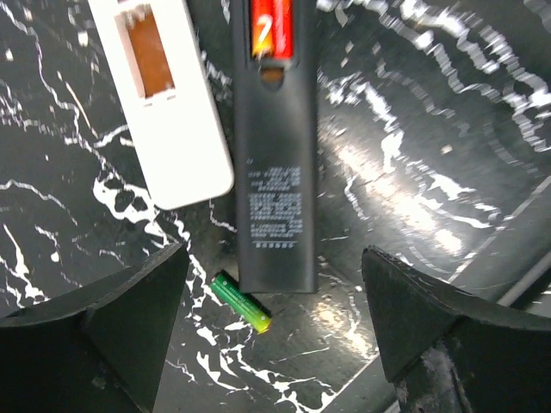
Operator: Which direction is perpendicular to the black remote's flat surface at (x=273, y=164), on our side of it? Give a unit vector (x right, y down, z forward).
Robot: [-0.08, 0.15, -0.99]
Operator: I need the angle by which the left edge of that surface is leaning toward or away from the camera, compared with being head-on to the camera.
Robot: 5° away
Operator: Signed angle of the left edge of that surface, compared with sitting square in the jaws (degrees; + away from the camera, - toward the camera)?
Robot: 5
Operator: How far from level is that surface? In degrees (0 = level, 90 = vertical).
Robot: 1°
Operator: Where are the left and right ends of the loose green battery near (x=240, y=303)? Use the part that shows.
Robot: (x=213, y=278) and (x=268, y=329)
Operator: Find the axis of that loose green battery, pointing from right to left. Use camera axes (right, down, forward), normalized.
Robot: [-0.74, -0.68, 0.02]
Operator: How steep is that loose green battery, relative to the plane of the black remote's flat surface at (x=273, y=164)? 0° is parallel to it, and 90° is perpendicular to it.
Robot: 3°
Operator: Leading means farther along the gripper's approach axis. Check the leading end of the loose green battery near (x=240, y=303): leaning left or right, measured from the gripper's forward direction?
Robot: Left
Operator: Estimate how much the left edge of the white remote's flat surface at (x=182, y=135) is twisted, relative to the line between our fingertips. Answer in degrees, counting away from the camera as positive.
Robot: 1
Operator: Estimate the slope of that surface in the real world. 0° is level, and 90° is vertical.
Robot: 4°
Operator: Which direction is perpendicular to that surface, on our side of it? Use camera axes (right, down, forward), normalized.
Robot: [-0.03, 0.17, -0.99]
